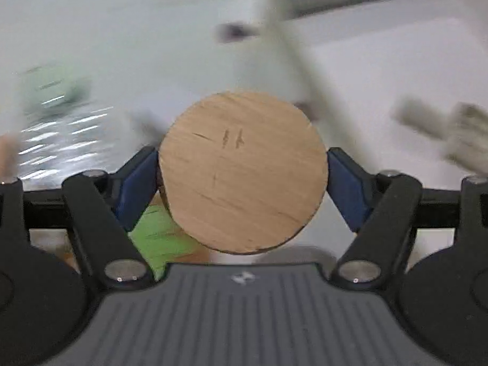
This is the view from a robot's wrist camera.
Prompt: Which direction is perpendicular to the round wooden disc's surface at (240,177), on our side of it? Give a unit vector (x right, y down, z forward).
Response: [0.00, -0.14, -0.99]

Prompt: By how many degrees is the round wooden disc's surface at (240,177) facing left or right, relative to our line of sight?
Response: 0°.

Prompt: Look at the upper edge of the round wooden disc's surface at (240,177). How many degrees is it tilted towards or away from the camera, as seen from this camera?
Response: 9° away.

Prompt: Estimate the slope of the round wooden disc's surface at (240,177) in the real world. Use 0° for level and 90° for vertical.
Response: 16°.

